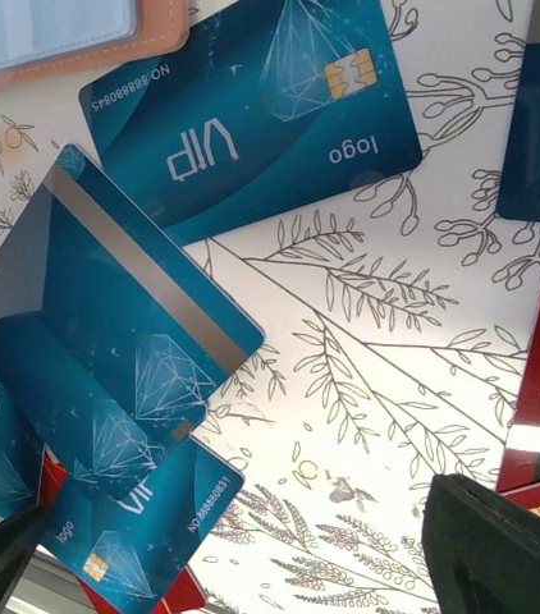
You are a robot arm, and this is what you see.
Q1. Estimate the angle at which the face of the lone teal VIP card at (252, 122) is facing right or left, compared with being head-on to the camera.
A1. 19 degrees left

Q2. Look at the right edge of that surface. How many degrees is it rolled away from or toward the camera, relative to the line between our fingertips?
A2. 23 degrees toward

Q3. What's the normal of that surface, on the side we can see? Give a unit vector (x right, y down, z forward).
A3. (-0.30, 0.25, -0.92)

